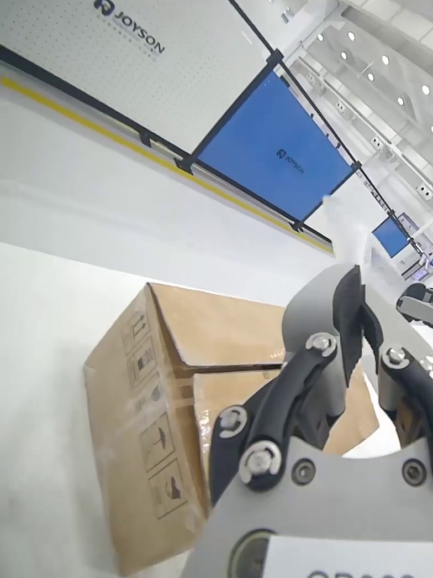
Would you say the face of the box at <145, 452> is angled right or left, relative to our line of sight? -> left
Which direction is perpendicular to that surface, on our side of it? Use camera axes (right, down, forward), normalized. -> [-0.81, -0.19, -0.56]
